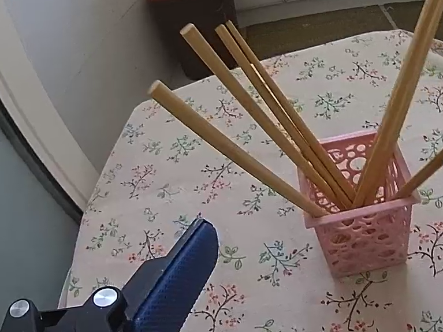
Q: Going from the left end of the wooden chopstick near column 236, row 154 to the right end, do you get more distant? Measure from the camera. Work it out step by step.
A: Ends: right column 325, row 216; left column 151, row 86
Axis, left to right (right, down, forward): [0.72, 0.49, 0.49]
Result: Yep
